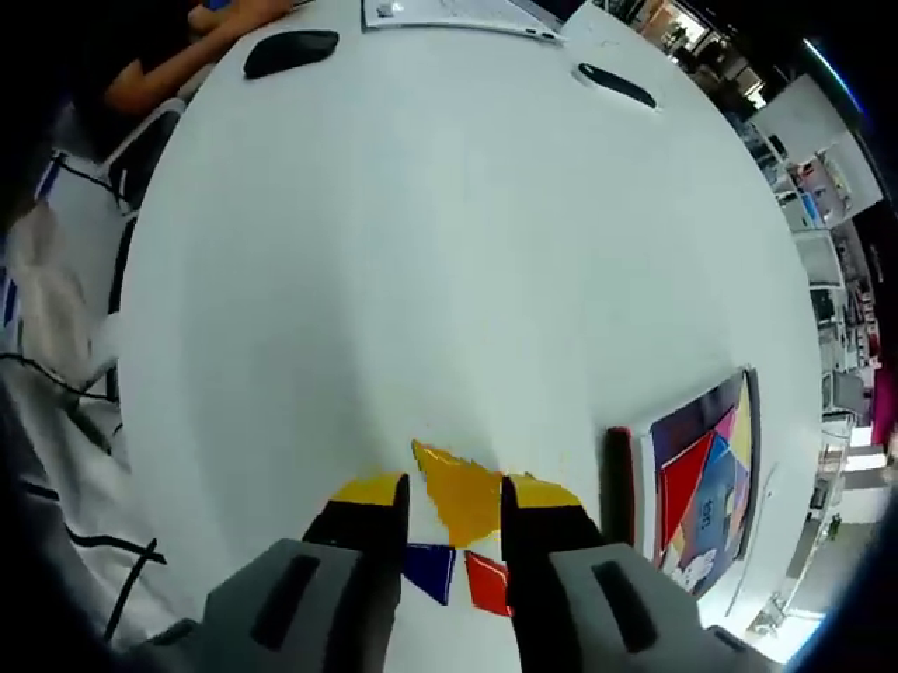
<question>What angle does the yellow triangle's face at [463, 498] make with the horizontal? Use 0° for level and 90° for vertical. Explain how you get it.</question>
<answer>Normal (right, down, forward): (0.09, -0.16, -0.98)
Up: (0.14, -0.18, -0.97)
Result: 3°</answer>
